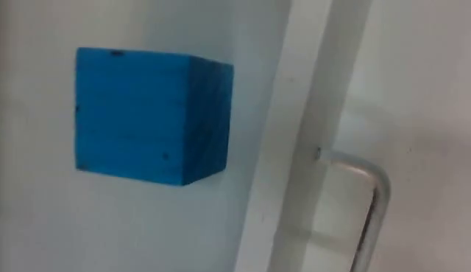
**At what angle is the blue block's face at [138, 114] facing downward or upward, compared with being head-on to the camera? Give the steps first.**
Normal (right, down, forward): x=-0.32, y=0.08, z=-0.95
Result: Downward by 3°.

